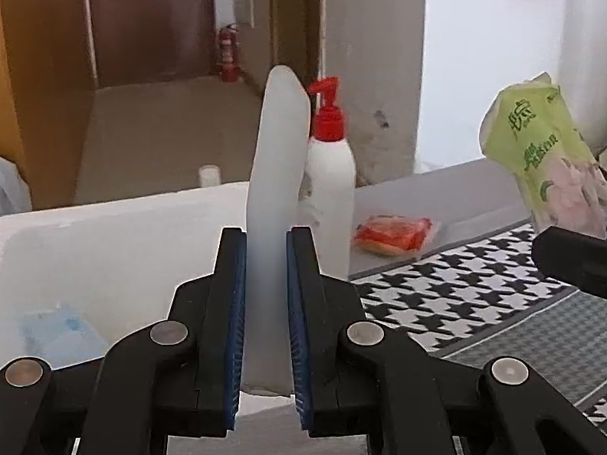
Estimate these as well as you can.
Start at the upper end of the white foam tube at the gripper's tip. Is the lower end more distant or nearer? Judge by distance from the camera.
Nearer.

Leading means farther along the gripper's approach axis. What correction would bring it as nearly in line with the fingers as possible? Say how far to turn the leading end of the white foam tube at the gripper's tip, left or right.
Turn it 6° left.

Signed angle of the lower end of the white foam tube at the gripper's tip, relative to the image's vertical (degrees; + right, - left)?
-5

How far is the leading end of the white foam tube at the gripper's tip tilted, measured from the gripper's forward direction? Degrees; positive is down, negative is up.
-35

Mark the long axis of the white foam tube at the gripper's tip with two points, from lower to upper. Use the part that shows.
[257, 393] and [286, 66]

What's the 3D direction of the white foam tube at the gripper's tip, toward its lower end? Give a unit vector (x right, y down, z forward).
[-0.04, 0.89, -0.45]

